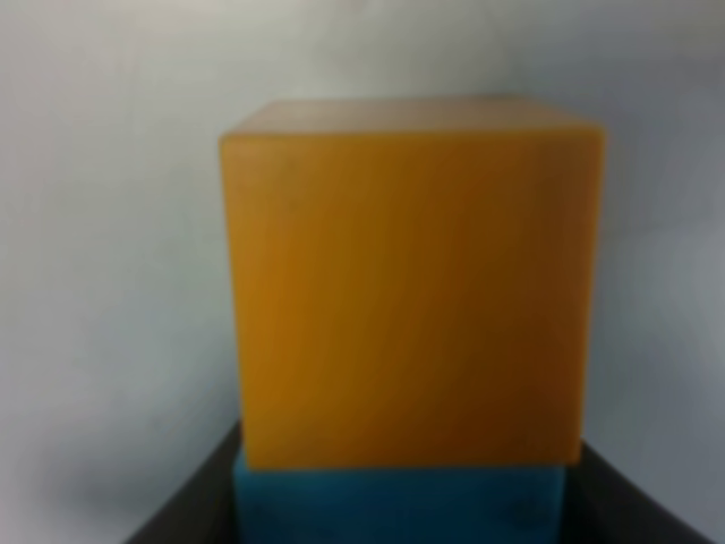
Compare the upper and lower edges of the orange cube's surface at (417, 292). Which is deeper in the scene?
the lower edge
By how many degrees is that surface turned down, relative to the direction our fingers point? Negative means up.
-1
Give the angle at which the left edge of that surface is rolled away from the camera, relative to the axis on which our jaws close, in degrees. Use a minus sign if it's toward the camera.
0
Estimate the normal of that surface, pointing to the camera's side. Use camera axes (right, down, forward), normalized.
x=0.02, y=0.37, z=-0.93
